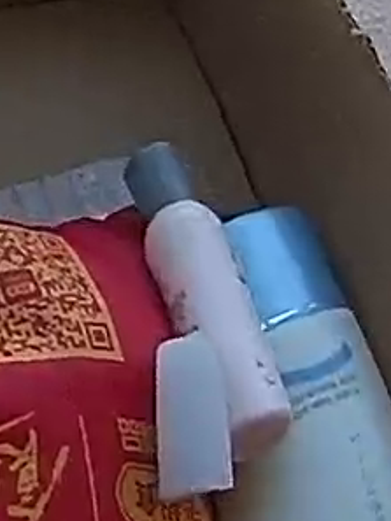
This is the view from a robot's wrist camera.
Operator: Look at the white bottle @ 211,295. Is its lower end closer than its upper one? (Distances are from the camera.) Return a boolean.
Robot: true
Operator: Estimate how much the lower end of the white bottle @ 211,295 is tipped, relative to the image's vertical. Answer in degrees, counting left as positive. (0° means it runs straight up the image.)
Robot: -25
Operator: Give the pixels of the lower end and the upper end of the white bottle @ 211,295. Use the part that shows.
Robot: 274,443 and 138,151
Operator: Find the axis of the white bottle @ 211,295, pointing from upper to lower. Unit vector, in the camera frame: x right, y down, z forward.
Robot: x=0.41, y=0.74, z=-0.53
